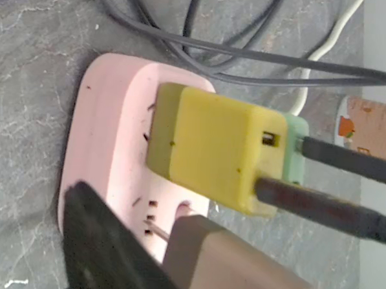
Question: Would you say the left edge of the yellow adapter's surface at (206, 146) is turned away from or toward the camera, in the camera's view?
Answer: Away.

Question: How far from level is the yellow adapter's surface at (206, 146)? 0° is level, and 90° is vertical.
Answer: 84 degrees.

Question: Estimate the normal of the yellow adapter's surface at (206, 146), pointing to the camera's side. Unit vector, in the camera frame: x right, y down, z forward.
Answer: [-0.32, -0.05, -0.94]

